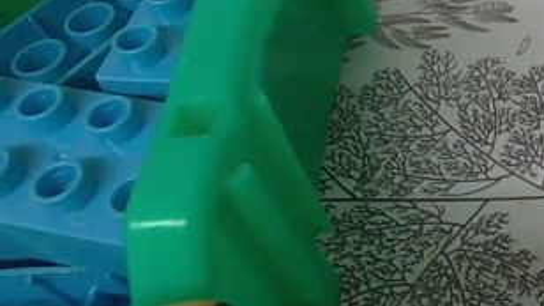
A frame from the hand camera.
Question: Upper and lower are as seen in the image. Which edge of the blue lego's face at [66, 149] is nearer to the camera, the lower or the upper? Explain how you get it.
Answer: Normal (right, down, forward): (-0.34, -0.51, -0.79)
Result: The lower edge

